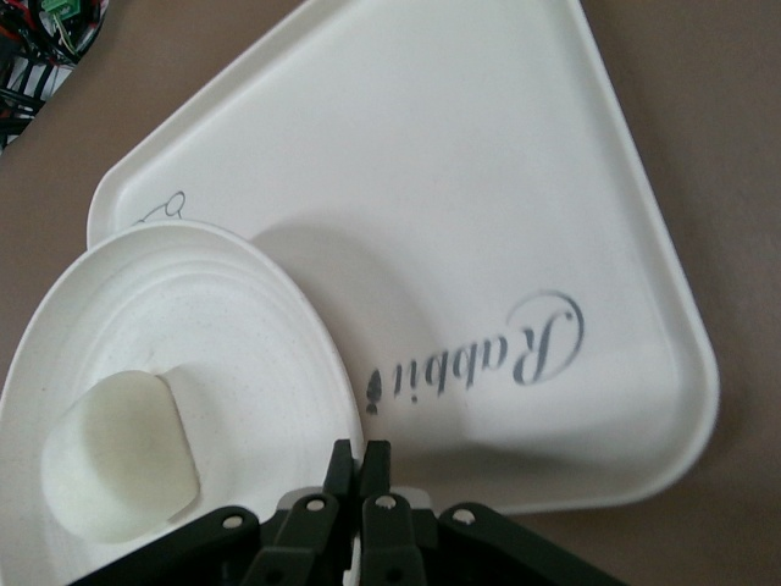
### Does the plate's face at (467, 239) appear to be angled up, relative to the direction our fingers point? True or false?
true

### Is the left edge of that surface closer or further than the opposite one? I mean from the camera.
further

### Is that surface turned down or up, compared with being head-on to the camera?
up

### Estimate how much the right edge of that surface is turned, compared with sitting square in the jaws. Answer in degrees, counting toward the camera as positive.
32

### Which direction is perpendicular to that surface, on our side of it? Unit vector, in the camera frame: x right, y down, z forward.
[-0.53, -0.12, -0.84]

